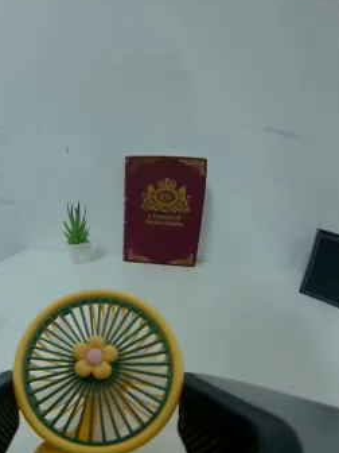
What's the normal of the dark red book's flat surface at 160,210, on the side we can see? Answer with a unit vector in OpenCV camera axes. x=0.03, y=0.16, z=-0.99
